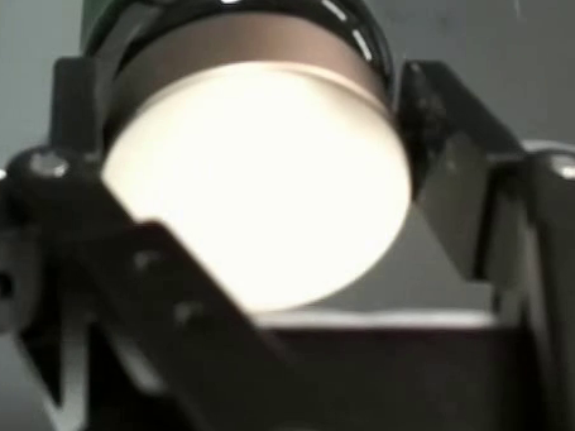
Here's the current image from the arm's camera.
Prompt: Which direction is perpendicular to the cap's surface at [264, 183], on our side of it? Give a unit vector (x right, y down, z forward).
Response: x=0.15, y=0.58, z=-0.80

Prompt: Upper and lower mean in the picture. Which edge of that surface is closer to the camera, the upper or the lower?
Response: Upper

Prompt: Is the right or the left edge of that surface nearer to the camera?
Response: Left

